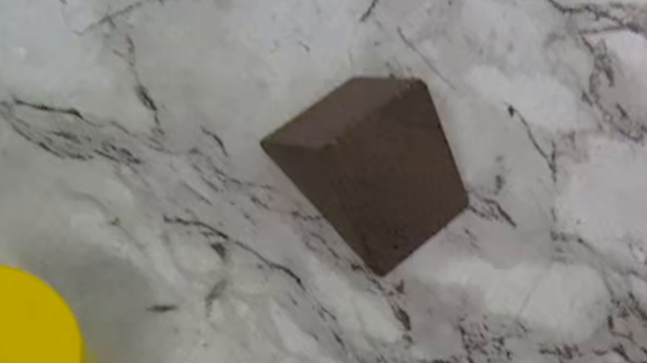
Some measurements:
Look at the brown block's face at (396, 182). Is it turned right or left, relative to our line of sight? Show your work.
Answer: Normal (right, down, forward): [0.48, 0.06, -0.87]
Result: Right.
